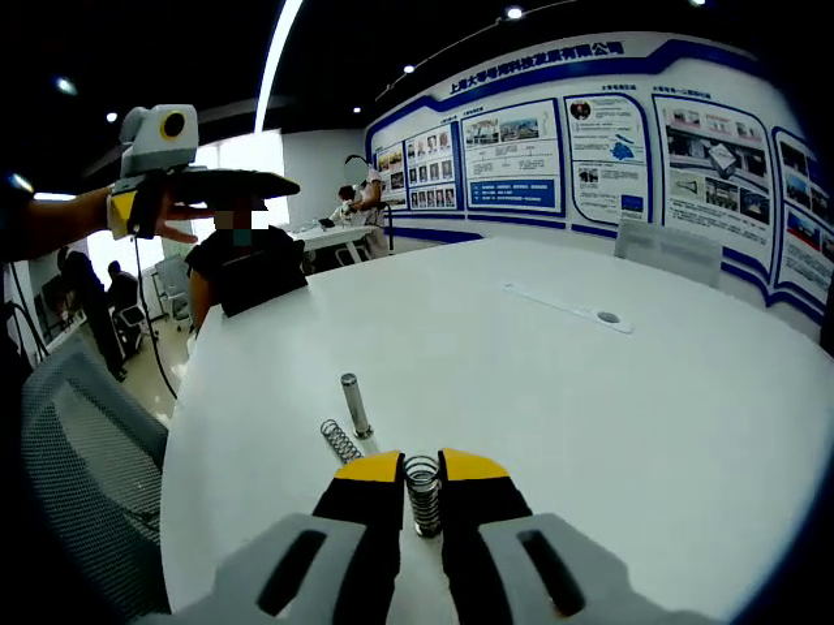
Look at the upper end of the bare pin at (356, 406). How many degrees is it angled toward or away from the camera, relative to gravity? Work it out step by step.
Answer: Ends: upper (346, 373); lower (366, 438)
Axis, lower to upper (right, down, forward): x=-0.08, y=-0.91, z=-0.40
Up: x=-0.08, y=-0.92, z=-0.38
Result: toward by 1 degree
